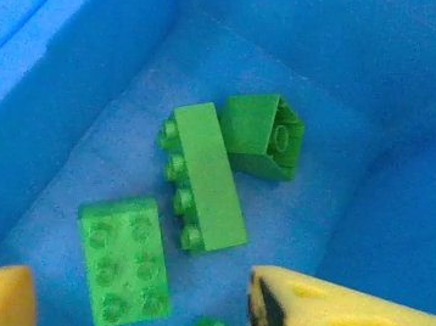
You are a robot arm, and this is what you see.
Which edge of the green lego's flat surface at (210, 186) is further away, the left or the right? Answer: right
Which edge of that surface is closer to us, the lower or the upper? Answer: lower
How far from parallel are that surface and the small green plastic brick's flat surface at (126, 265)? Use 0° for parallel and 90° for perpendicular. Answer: 8 deg
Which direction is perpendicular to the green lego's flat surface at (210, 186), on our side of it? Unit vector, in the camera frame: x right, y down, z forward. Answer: [0.27, -0.25, -0.93]
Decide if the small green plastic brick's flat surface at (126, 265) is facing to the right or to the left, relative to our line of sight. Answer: right
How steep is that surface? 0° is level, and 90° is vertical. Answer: 9 deg
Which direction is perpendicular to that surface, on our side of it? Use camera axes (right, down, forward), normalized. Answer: [0.38, -0.18, -0.91]
